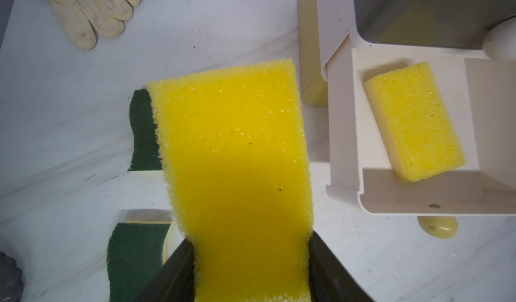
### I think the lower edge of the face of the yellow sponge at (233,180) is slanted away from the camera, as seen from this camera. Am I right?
Yes.

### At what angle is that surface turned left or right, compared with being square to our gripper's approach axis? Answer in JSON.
{"direction": "right", "degrees": 2}

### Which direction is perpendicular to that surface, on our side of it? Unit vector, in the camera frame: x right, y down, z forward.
[0.05, 0.09, -0.99]

